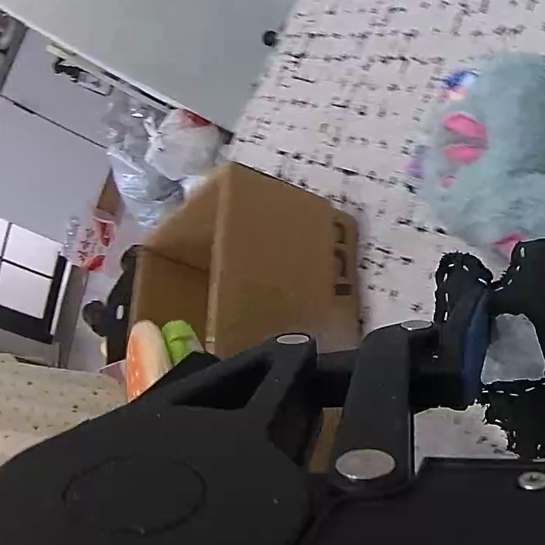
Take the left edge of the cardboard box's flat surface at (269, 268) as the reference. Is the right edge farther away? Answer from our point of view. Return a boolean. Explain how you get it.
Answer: Normal (right, down, forward): [0.48, -0.33, -0.82]
Result: True
